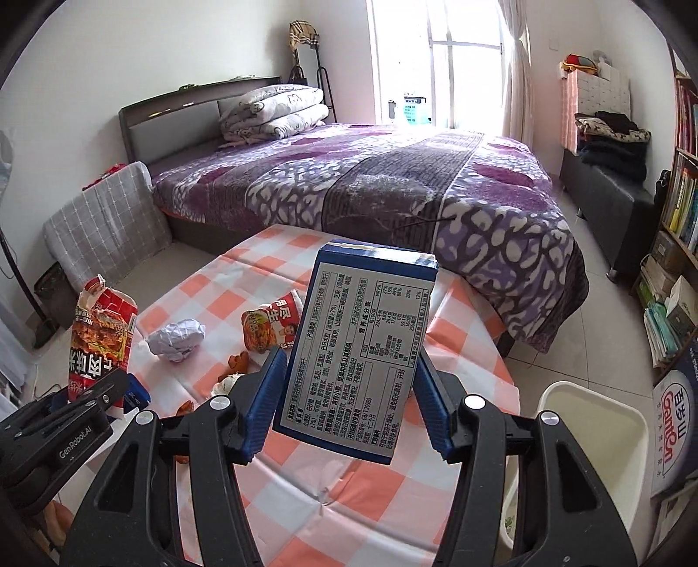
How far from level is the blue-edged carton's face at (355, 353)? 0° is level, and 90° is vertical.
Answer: 36°.
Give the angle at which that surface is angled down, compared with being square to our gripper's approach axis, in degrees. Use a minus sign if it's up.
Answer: -29
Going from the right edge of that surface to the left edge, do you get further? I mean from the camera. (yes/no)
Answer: Yes.
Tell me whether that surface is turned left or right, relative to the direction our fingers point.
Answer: Left.
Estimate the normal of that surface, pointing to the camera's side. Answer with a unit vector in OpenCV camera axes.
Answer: x=-0.21, y=-0.25, z=-0.95
